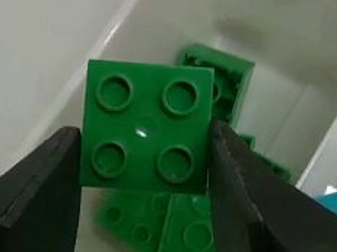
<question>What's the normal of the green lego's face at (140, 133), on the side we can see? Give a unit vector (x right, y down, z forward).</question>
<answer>x=-0.01, y=-0.01, z=-1.00</answer>
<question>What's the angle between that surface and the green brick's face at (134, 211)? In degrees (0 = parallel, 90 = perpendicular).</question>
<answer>18°</answer>
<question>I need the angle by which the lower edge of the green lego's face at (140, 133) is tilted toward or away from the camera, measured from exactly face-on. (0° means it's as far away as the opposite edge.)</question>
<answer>0°</answer>
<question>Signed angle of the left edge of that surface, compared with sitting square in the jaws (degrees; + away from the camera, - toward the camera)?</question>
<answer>0</answer>
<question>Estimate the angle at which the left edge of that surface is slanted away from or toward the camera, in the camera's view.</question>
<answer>3° away</answer>
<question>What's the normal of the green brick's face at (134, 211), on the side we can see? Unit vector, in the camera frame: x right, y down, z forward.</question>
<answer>x=-0.20, y=-0.26, z=-0.94</answer>
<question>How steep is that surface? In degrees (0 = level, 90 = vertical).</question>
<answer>4°</answer>
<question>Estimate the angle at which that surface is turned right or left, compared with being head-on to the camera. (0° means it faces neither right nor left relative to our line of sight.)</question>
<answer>15° left</answer>
